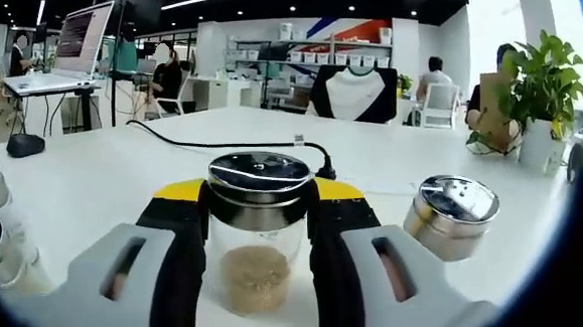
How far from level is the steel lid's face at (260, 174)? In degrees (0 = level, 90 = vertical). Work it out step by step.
Normal (right, down, forward): x=0.07, y=-0.88, z=-0.47
Up: x=0.11, y=-0.90, z=-0.42
Result: 4°
